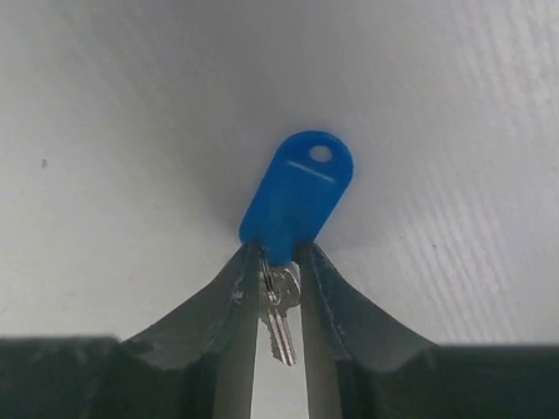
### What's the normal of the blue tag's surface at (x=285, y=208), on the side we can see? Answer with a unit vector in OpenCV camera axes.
(-0.18, 0.58, -0.80)

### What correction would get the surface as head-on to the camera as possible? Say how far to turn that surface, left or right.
turn it right by 12°

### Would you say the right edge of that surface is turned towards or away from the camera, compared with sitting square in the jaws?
towards

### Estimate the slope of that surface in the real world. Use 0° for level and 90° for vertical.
2°

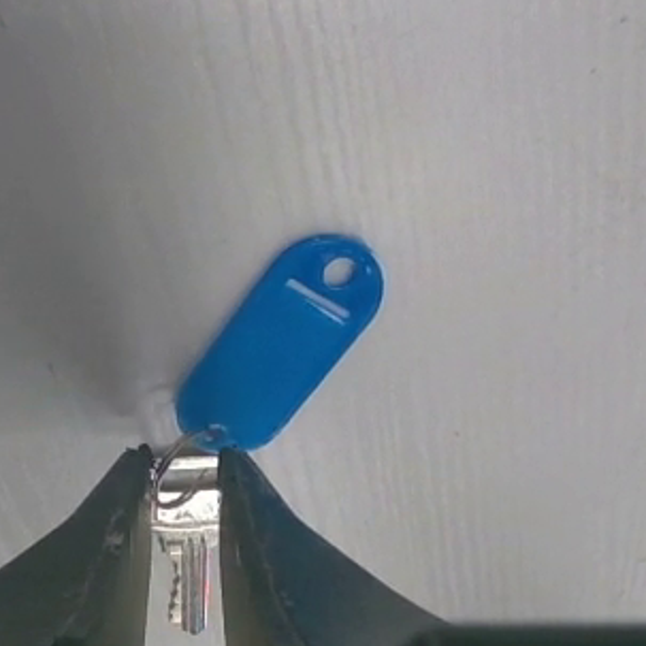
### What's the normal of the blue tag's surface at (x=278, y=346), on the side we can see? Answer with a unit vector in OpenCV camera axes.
(0.25, 0.47, -0.85)

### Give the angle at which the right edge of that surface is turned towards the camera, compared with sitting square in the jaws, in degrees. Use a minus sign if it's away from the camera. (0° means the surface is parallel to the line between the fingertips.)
-7

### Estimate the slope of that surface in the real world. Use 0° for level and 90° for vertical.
2°

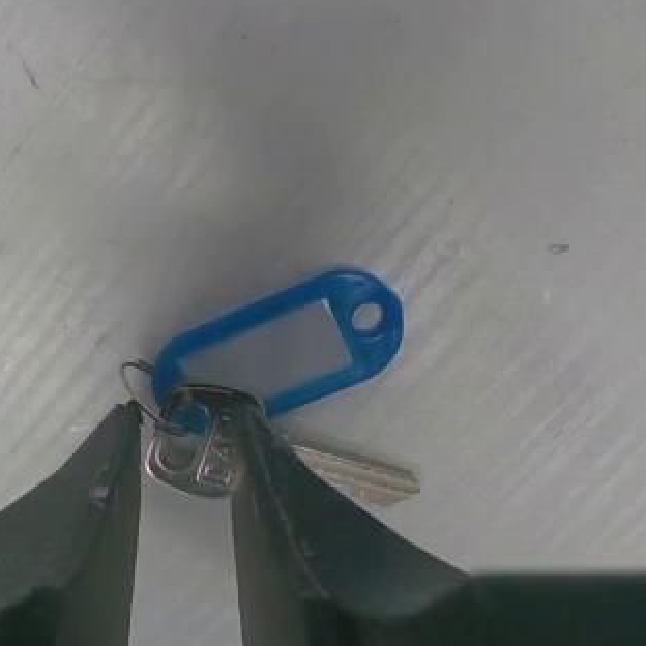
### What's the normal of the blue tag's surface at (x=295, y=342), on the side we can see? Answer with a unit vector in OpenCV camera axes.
(0.09, 0.25, -0.96)

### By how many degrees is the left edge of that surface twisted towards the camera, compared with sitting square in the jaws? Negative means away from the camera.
-3

